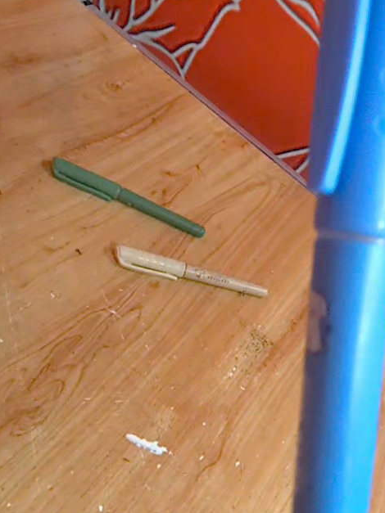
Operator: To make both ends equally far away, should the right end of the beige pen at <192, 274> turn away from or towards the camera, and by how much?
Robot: turn it 18° towards the camera
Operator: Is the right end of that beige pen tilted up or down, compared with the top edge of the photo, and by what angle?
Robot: 14° down
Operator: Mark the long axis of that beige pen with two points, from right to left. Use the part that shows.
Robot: <267, 293> and <113, 254>
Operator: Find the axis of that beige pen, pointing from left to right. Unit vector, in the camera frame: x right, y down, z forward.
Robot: x=0.92, y=0.23, z=0.30
